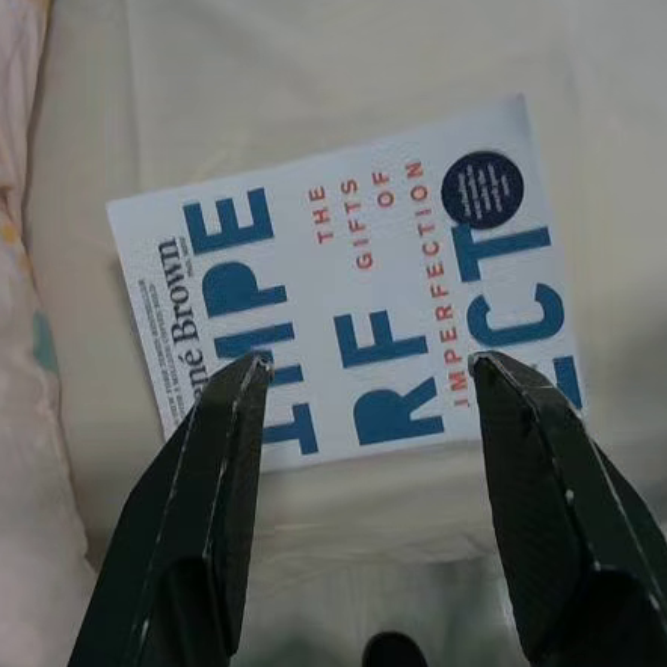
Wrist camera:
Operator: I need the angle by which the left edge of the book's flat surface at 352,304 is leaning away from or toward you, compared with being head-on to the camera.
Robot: 6° away
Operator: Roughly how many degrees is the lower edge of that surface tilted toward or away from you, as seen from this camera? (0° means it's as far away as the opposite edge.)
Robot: 1° away
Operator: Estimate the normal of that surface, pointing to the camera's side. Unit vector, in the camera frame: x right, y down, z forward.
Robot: x=-0.13, y=0.07, z=-0.99
